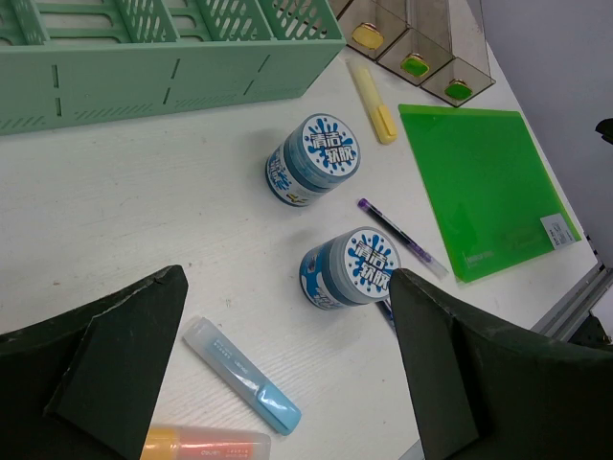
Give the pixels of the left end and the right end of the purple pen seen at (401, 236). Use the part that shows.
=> (360, 200) and (445, 275)
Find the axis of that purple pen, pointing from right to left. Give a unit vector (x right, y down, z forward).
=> (-0.75, -0.60, -0.28)
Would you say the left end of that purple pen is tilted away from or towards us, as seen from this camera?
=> towards us
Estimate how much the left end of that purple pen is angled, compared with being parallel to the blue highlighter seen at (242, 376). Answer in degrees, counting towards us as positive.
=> 15
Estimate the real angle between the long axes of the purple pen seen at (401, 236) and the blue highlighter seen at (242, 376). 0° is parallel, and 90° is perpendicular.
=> 16°
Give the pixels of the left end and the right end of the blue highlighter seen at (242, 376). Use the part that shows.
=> (192, 326) and (295, 427)
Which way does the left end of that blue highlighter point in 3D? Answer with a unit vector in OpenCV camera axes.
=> (-0.70, -0.71, -0.03)
